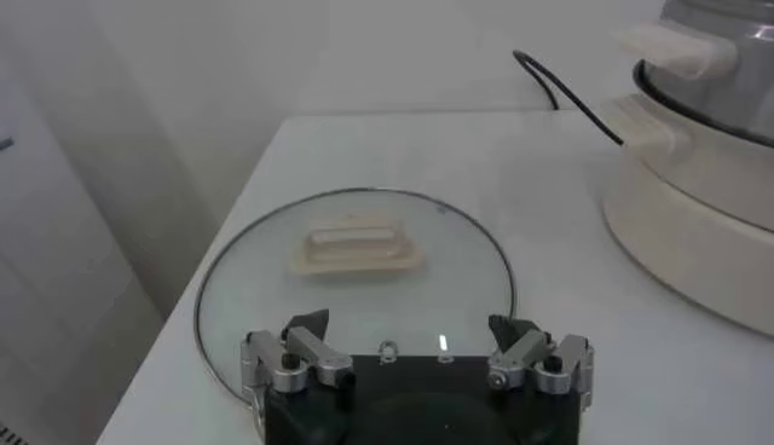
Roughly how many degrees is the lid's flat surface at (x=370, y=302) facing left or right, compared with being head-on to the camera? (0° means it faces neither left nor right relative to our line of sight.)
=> 4° left
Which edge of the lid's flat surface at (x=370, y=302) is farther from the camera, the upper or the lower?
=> The upper edge
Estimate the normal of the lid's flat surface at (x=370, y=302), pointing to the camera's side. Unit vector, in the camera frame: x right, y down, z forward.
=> [-0.03, -0.77, -0.63]
